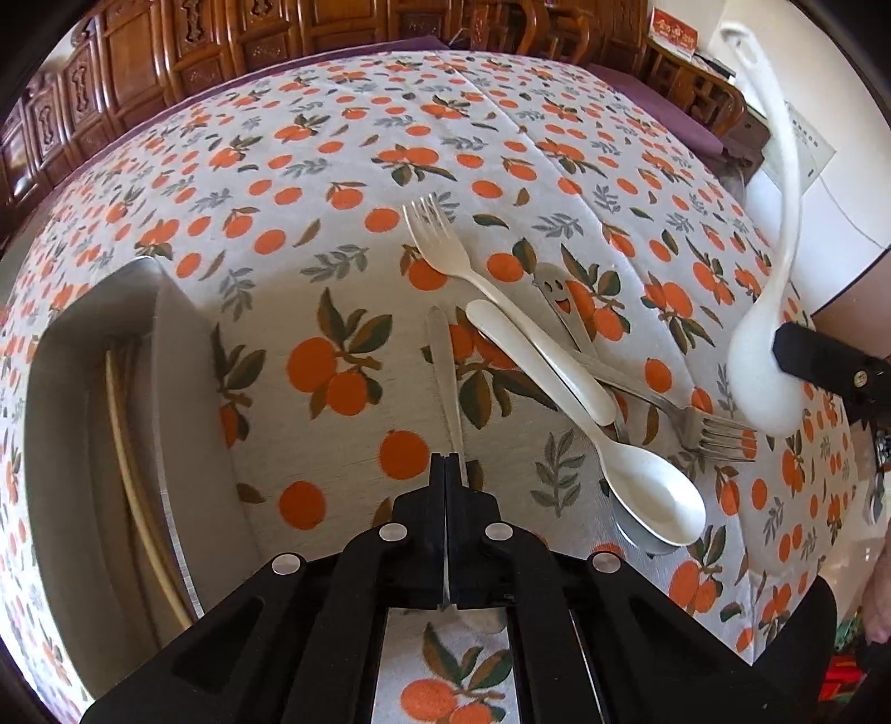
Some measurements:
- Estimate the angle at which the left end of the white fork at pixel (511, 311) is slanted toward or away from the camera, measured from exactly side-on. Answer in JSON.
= {"direction": "away", "degrees": 24}
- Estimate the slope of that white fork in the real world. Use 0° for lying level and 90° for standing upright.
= 5 degrees.
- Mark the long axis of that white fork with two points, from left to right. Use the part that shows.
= (399, 209) and (614, 421)
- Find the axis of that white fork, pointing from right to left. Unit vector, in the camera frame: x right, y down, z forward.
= (-0.61, -0.71, 0.36)
